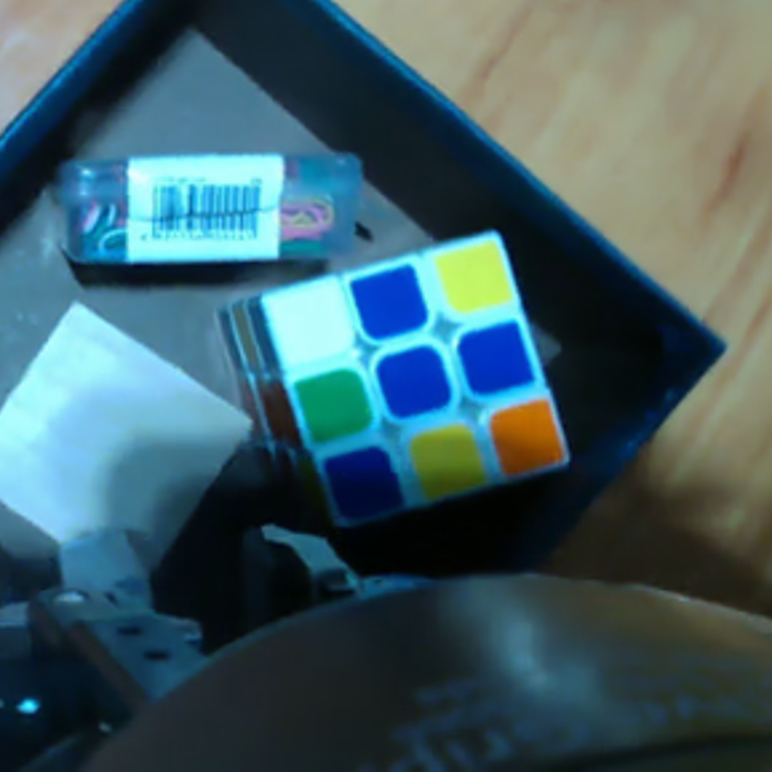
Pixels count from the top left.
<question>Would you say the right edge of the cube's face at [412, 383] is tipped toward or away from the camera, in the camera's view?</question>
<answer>away</answer>
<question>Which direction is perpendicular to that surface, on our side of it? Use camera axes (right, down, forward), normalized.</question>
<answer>[0.29, 0.00, -0.96]</answer>
